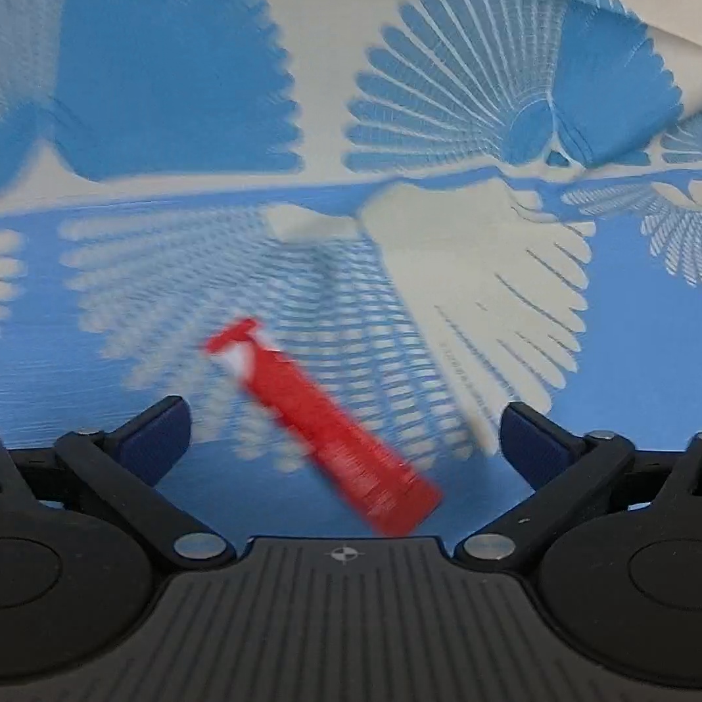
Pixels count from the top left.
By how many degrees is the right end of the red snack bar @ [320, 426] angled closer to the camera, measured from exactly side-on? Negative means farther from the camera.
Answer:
20
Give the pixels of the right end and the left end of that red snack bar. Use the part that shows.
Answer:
[423, 523] and [222, 325]
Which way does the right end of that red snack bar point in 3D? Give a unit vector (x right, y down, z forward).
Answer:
x=0.69, y=0.62, z=-0.37
